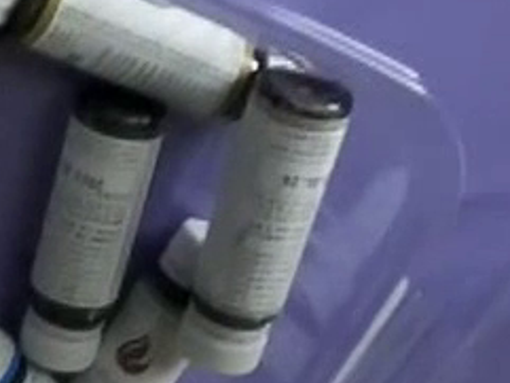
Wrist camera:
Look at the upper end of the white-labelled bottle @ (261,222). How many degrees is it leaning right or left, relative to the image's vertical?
17 degrees right
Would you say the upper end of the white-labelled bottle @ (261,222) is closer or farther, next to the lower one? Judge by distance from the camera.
Closer
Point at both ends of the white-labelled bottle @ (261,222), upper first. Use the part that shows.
(308,70) and (214,370)
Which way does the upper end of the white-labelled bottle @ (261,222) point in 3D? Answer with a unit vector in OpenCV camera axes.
(0.26, -0.89, -0.37)
